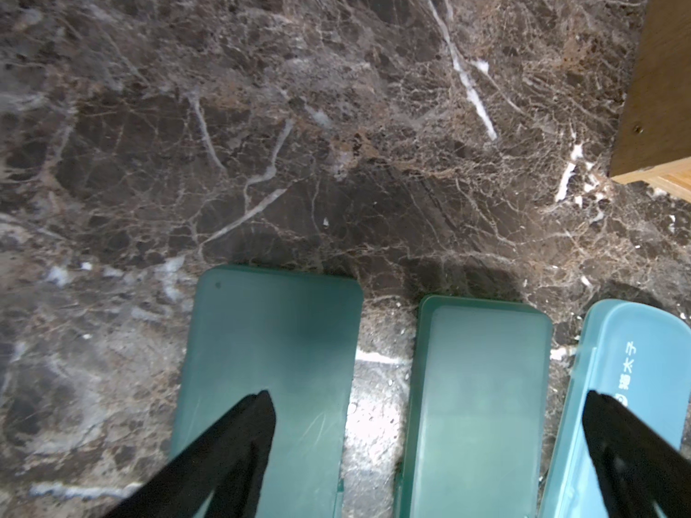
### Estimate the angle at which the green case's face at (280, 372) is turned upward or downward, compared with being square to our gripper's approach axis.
Upward by 29°

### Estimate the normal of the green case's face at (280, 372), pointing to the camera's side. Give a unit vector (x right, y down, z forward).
(-0.05, 0.03, -1.00)

